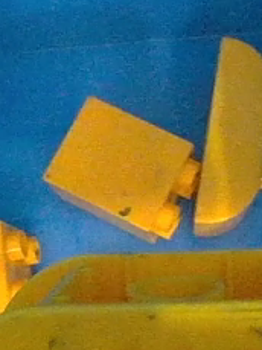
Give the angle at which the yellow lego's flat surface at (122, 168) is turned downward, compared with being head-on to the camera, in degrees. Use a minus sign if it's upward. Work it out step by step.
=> Normal (right, down, forward): [-0.08, -0.18, -0.98]
Result: -11
